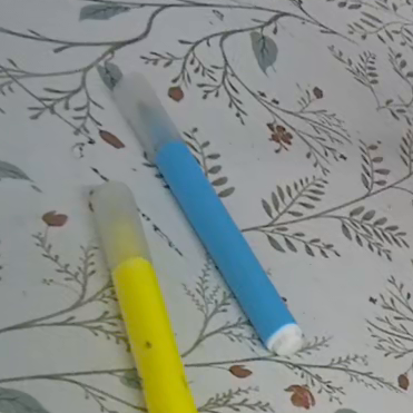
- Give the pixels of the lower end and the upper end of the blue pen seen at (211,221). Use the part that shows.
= (291,354) and (116,64)
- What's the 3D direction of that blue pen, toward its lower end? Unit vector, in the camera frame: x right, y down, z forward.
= x=0.39, y=0.69, z=-0.61
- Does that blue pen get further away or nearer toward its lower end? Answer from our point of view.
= Nearer
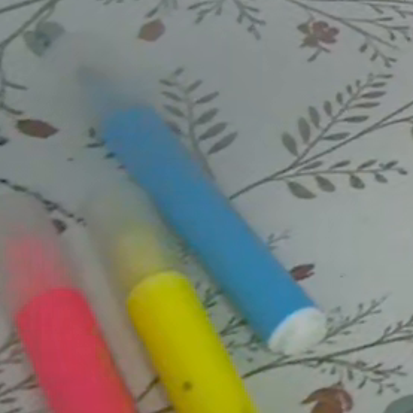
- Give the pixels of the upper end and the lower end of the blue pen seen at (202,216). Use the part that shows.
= (84,72) and (311,349)
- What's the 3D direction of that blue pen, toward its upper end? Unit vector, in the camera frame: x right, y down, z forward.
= x=-0.45, y=-0.65, z=0.61
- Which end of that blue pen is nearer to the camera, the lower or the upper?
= The lower end
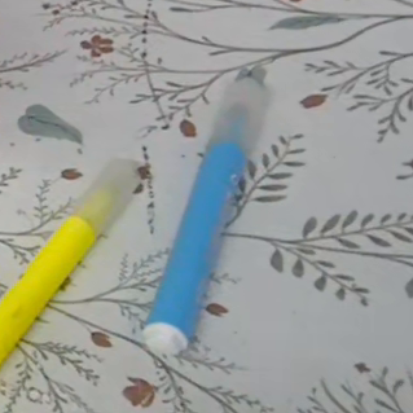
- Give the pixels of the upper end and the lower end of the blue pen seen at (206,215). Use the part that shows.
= (253,68) and (161,355)
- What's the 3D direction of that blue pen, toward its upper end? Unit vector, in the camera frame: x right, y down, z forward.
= x=0.21, y=-0.73, z=0.65
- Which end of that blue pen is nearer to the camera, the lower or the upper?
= The lower end
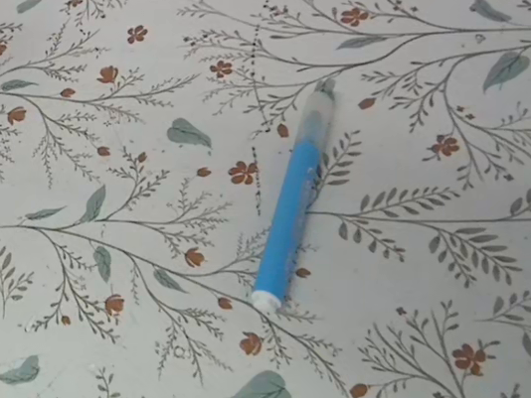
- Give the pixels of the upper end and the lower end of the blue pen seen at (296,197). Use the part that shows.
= (328,80) and (263,312)
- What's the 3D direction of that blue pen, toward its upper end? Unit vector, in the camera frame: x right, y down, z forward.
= x=0.26, y=-0.83, z=0.49
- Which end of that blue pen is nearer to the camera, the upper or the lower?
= The lower end
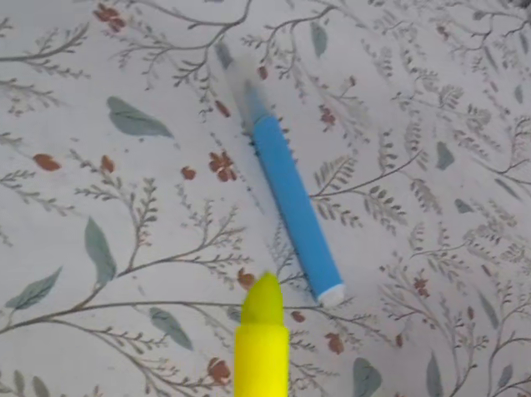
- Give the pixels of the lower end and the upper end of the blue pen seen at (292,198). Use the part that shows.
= (335,306) and (242,74)
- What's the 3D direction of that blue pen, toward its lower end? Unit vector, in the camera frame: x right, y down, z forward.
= x=0.36, y=0.78, z=-0.51
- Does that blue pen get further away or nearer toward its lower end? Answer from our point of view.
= Nearer
